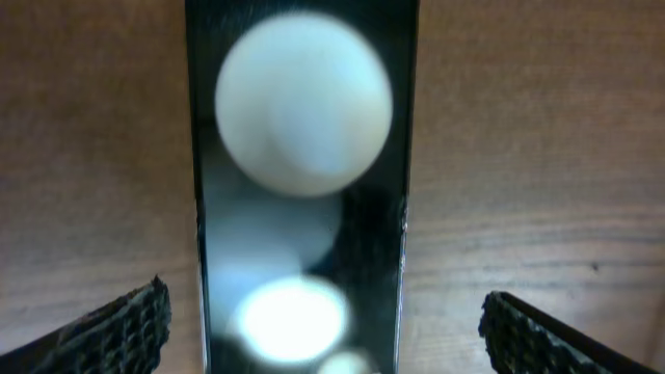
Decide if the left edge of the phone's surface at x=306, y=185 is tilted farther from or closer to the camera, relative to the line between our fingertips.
closer
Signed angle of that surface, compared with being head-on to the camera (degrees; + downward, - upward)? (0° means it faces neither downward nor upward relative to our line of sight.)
9
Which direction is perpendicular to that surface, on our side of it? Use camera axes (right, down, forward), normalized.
[0.15, 0.17, -0.97]
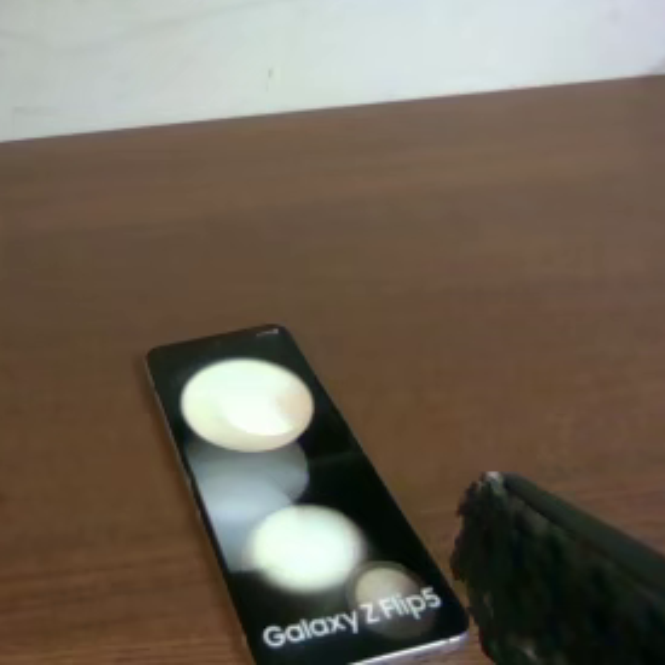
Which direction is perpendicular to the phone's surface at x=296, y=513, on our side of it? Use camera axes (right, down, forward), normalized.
[0.05, -0.78, -0.62]
